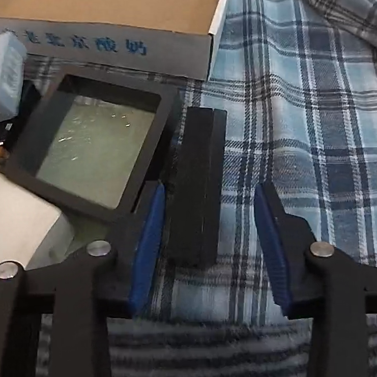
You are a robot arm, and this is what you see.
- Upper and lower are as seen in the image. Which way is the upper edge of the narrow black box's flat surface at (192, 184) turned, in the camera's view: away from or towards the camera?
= Away
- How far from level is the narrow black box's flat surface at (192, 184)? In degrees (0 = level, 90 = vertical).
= 3°
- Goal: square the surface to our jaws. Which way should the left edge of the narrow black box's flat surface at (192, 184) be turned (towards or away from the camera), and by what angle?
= Turn it 1° towards the camera
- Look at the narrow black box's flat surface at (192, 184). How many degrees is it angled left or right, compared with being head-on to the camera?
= 3° left
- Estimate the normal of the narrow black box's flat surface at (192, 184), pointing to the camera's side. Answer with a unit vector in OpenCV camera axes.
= (-0.06, -0.34, -0.94)
